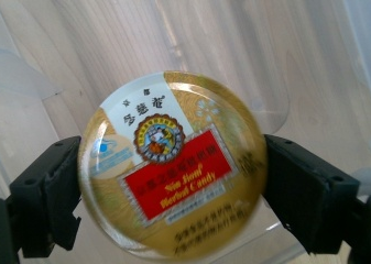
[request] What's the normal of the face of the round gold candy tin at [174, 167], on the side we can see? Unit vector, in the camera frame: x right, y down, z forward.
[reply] (0.20, 0.00, -0.98)
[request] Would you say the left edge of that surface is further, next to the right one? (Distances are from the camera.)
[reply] No.
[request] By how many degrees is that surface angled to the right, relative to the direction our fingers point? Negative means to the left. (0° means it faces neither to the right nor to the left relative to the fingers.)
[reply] 3
